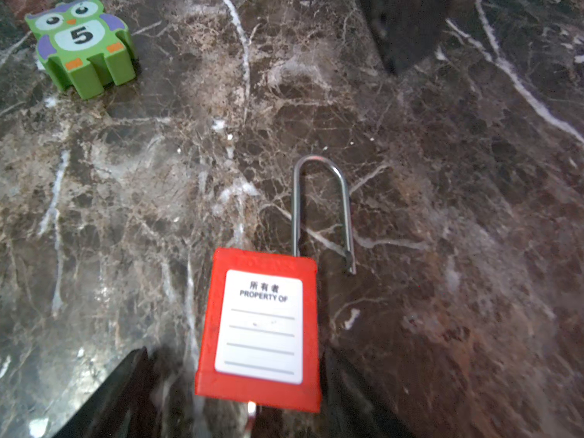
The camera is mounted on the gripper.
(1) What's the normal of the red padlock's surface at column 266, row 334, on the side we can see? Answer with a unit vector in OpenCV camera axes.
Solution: [0.20, -0.43, -0.88]
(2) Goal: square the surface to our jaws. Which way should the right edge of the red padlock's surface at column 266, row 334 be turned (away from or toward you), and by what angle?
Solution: 0 deg
